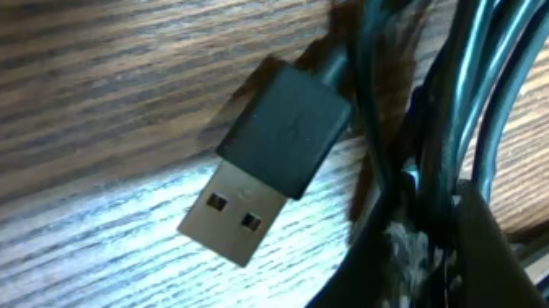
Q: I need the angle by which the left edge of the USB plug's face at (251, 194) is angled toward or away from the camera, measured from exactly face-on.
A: away by 11 degrees
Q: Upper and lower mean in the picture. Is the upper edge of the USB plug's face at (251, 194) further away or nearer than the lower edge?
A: nearer
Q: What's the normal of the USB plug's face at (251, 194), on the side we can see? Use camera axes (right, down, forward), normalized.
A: x=-0.15, y=0.25, z=-0.96
